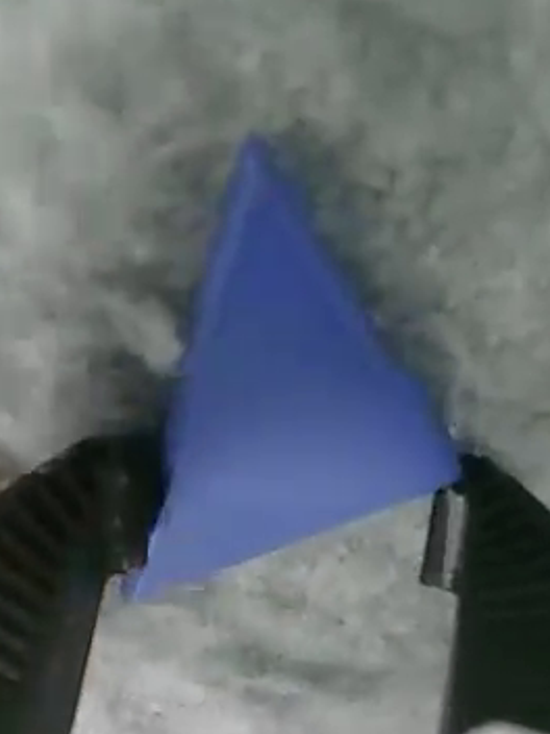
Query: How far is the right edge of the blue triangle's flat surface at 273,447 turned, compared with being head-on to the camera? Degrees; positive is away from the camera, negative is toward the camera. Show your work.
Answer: Normal (right, down, forward): x=0.07, y=0.60, z=-0.80
Result: 5
